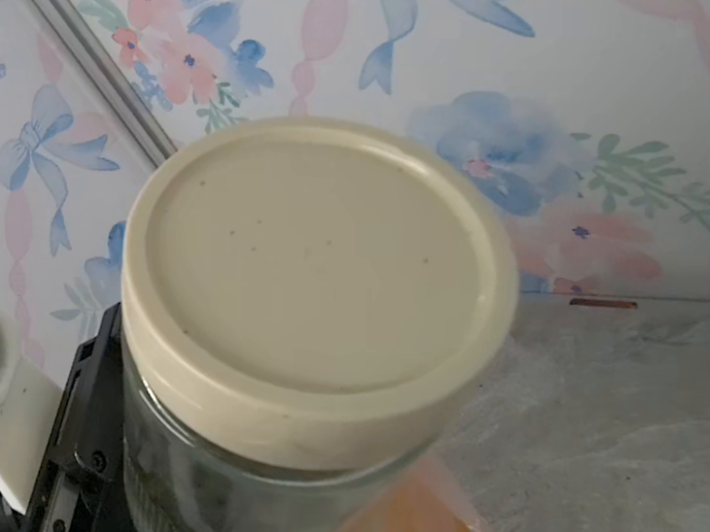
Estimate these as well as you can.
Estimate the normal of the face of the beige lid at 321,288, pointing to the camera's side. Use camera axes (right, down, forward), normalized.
(0.19, -0.59, -0.78)
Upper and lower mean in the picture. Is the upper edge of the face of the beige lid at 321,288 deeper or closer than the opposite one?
Deeper
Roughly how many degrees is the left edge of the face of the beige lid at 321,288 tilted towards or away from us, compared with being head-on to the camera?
Towards us by 11 degrees
